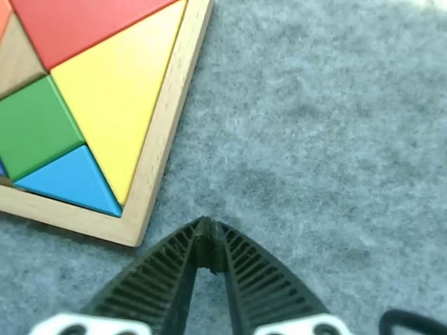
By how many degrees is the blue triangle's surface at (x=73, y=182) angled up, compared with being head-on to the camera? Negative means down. 4
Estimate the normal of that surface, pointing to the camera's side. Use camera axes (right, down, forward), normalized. (-0.03, -0.10, -0.99)
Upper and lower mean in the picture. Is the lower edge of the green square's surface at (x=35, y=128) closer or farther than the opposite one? Closer.
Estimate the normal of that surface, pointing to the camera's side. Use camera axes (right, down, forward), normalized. (-0.03, -0.13, -0.99)
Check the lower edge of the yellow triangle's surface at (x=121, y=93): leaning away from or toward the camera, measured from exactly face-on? Toward the camera.
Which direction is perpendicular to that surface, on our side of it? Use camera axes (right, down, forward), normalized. (-0.01, -0.13, -0.99)
